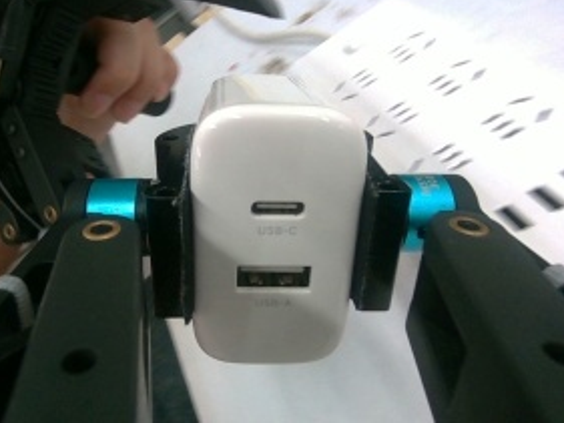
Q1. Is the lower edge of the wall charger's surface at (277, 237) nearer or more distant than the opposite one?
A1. More distant.

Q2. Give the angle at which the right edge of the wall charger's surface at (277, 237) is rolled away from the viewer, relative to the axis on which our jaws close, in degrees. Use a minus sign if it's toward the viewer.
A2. -1

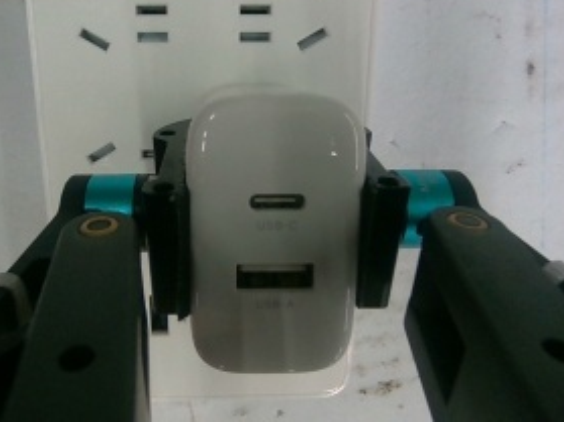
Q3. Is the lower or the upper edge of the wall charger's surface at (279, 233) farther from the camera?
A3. Lower.

